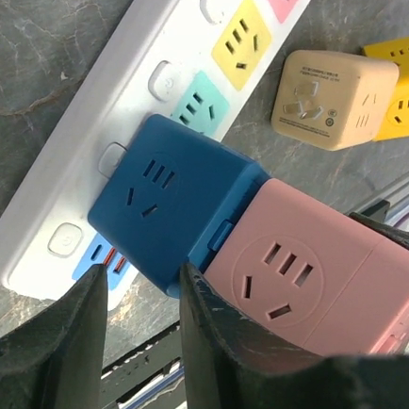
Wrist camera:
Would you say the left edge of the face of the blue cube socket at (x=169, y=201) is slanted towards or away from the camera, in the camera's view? Away
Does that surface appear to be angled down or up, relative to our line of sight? Up
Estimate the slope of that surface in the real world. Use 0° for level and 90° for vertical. 90°
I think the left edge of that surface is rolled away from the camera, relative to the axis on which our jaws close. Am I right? Yes
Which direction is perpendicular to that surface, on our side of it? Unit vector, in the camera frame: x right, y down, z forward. [-0.48, -0.32, -0.82]
